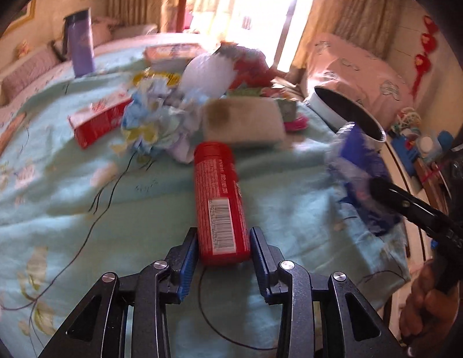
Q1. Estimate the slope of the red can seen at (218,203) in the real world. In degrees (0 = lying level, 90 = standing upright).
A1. 0 degrees

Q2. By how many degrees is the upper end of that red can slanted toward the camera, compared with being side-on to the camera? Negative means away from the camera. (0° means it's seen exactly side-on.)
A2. -32

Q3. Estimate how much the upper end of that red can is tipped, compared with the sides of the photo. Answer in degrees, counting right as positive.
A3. -7

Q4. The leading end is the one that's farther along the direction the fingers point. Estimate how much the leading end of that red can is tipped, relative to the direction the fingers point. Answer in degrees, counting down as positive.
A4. -41

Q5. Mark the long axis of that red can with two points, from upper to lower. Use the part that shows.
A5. (211,141) and (226,264)

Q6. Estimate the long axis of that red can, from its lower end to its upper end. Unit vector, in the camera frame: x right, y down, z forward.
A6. (-0.15, -0.80, 0.58)

